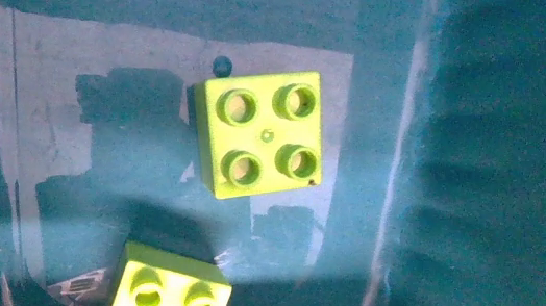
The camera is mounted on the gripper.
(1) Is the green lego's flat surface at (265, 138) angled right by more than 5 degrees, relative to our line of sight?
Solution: yes
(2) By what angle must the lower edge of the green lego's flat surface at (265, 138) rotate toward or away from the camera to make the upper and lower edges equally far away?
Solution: turn it 5 degrees toward the camera
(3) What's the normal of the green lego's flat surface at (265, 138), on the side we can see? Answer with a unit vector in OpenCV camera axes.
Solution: (0.32, 0.12, -0.94)
